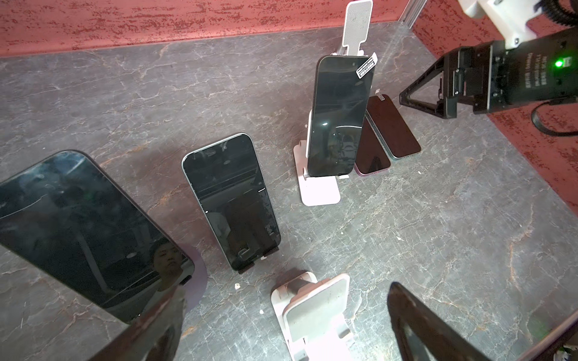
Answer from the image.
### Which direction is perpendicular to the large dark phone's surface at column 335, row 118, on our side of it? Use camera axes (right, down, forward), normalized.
(0.19, 0.52, -0.83)

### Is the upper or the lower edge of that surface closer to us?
upper

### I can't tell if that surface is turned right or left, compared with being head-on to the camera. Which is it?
right

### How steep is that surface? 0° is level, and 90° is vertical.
57 degrees

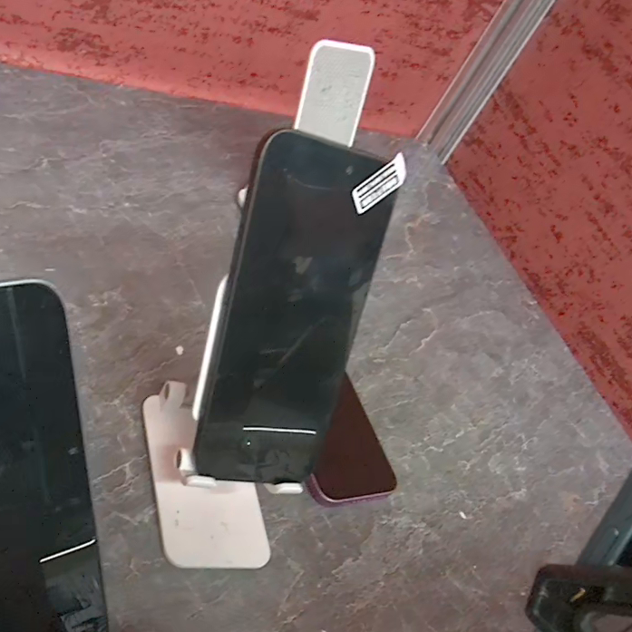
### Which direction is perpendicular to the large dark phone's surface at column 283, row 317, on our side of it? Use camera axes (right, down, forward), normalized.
(0.48, 0.23, -0.85)

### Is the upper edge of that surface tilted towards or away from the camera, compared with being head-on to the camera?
towards

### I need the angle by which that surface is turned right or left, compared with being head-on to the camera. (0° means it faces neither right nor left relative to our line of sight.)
27 degrees right

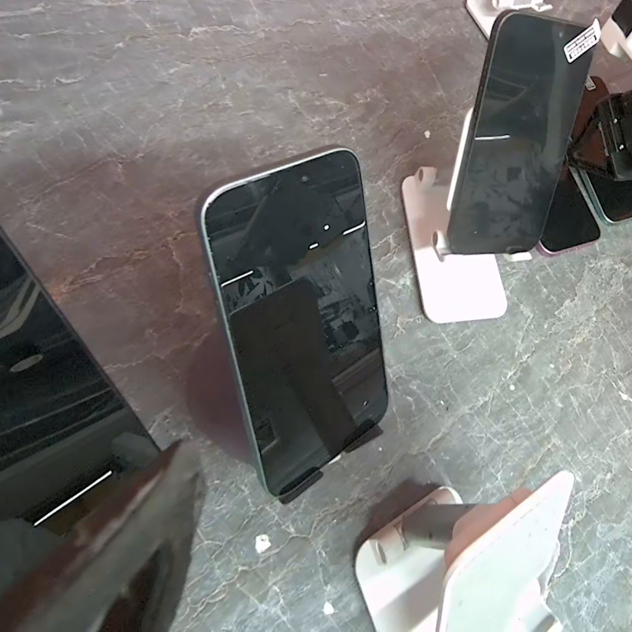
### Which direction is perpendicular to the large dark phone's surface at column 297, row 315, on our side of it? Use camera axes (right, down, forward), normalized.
(0.52, 0.40, -0.76)

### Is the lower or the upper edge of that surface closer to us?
upper

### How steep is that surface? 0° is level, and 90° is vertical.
49 degrees

